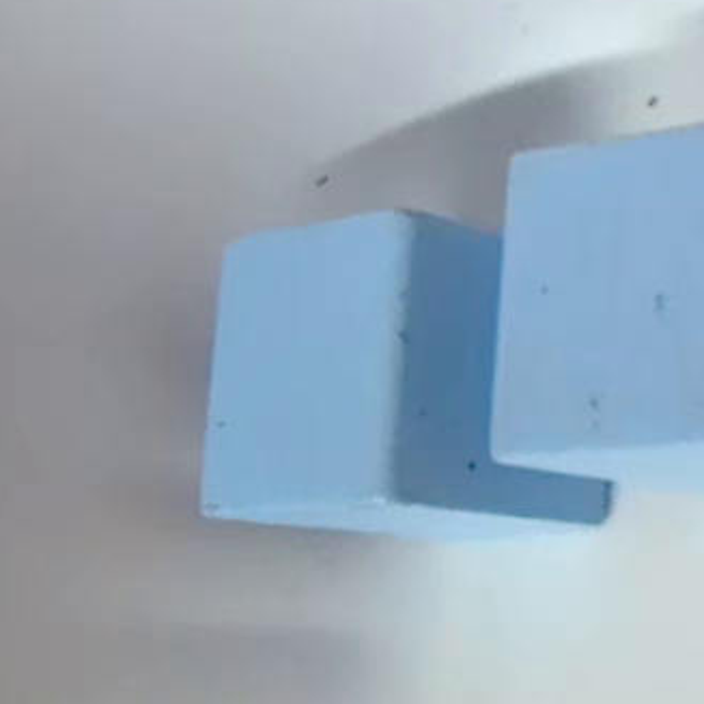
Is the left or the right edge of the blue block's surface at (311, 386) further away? left
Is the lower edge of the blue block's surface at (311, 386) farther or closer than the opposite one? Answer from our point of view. closer
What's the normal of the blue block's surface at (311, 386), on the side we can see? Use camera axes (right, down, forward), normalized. x=-0.79, y=-0.15, z=-0.60
